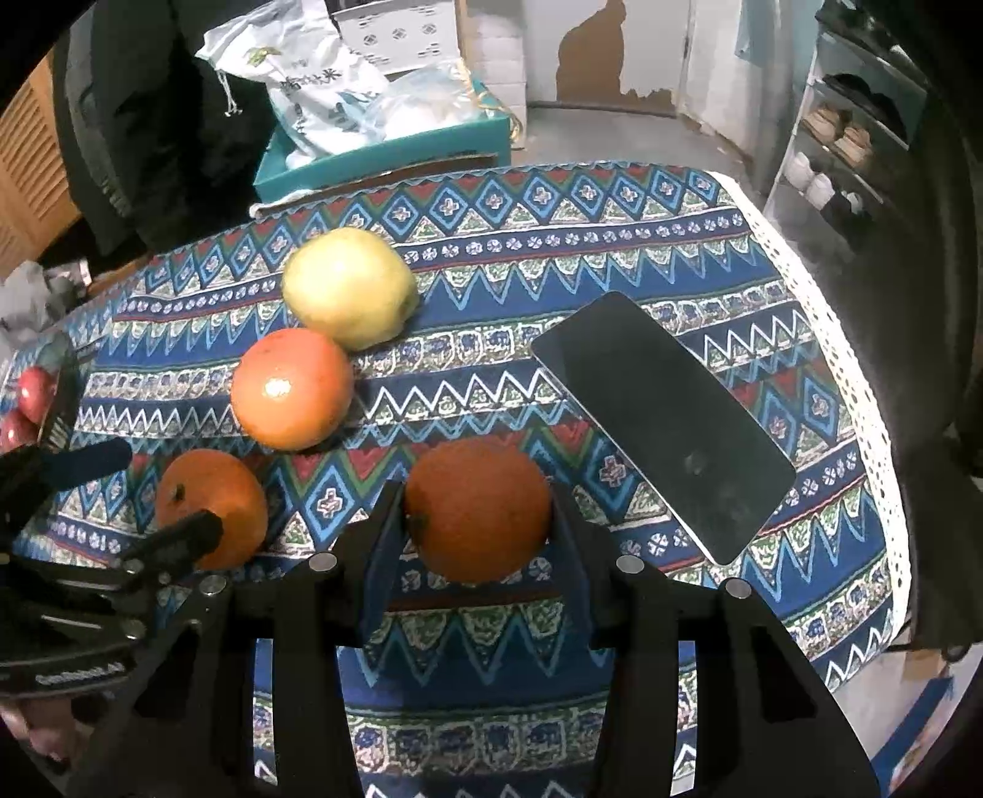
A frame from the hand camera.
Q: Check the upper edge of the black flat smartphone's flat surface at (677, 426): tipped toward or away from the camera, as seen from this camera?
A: Away
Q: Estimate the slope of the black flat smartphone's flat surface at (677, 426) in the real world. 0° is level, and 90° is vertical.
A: 1°
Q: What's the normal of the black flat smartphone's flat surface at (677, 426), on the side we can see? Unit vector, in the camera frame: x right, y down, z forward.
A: x=-0.11, y=-0.45, z=-0.89
